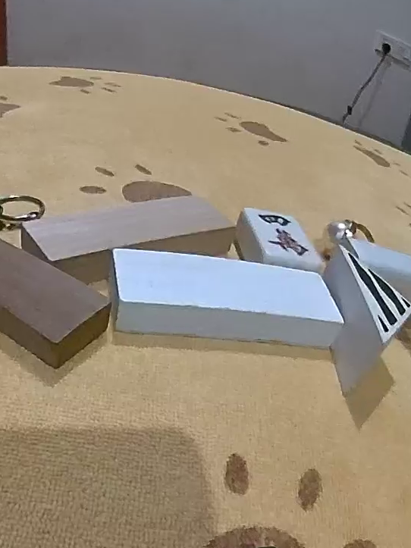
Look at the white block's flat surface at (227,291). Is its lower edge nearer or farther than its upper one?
Nearer
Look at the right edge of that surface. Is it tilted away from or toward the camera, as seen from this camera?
Away from the camera
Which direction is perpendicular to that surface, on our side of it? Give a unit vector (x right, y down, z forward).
x=0.26, y=-0.75, z=-0.61
